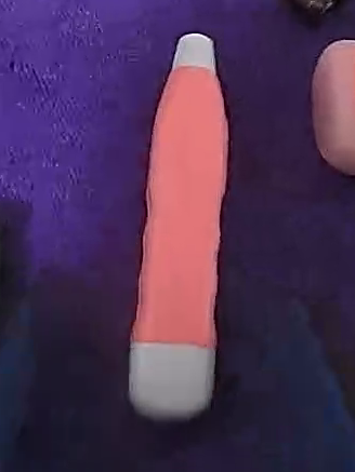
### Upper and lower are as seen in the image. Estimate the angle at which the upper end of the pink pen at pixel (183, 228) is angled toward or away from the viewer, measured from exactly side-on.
Away by 25 deg.

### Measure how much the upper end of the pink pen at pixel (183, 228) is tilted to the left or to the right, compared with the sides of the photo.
Right by 4 deg.

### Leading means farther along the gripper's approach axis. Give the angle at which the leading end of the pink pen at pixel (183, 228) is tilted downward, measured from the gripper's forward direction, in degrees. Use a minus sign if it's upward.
-45

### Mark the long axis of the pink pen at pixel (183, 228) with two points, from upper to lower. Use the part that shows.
(197, 33) and (168, 422)

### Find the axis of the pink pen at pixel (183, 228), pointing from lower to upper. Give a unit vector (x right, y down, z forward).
[0.07, -0.93, 0.37]

